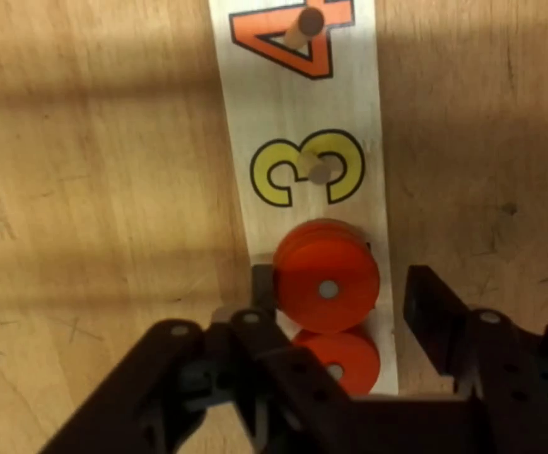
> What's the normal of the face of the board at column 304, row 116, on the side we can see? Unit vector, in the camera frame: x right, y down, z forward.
[0.01, 0.30, -0.95]
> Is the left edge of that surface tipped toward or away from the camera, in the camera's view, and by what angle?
4 degrees toward
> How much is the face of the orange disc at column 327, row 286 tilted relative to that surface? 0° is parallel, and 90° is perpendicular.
6 degrees
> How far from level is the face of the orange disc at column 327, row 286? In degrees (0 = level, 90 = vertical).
7 degrees
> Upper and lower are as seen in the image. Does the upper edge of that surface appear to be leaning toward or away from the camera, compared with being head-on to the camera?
Toward
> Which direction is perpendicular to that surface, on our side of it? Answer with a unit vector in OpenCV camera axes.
[0.02, 0.19, -0.98]
